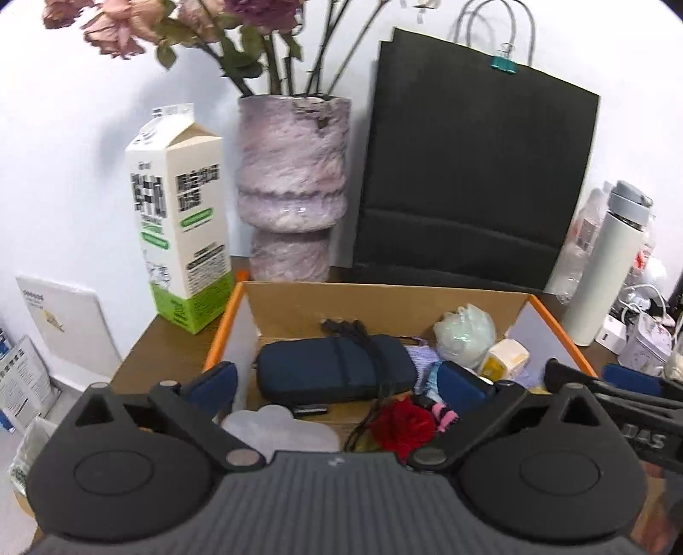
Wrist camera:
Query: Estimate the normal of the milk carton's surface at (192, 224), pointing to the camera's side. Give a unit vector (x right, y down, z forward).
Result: [0.89, 0.30, -0.34]
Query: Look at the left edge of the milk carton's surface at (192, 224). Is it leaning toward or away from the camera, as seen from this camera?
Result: Toward the camera.
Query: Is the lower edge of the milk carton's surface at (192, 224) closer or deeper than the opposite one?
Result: Deeper.
